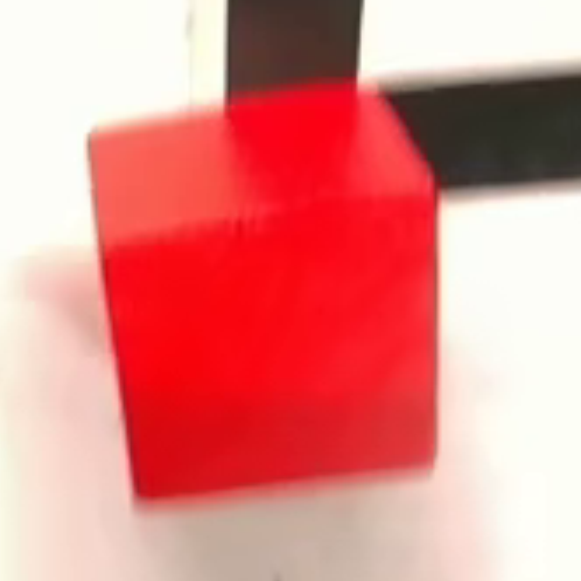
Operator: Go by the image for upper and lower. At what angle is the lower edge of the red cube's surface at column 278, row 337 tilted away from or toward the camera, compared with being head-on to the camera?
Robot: 29° away from the camera
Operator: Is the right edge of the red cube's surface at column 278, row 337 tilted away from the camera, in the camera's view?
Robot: yes
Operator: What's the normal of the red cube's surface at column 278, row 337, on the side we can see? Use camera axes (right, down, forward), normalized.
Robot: x=0.16, y=0.45, z=-0.88
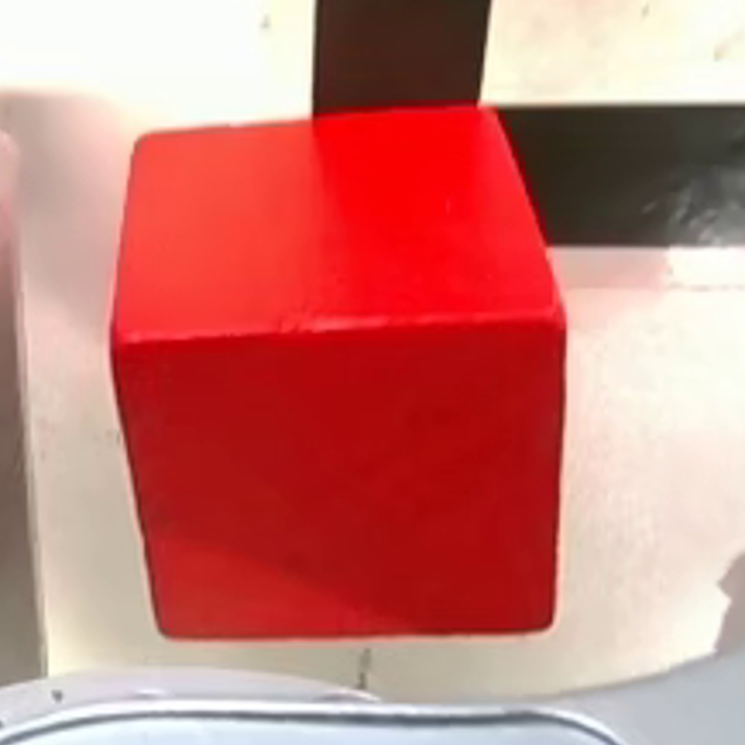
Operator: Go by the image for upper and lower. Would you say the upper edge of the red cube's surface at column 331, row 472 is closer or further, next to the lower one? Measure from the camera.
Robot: closer
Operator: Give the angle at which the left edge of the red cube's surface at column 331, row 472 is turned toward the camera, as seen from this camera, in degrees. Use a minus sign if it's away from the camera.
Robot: 3
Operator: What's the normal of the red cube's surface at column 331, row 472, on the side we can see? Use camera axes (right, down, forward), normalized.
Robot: x=0.07, y=0.57, z=-0.82
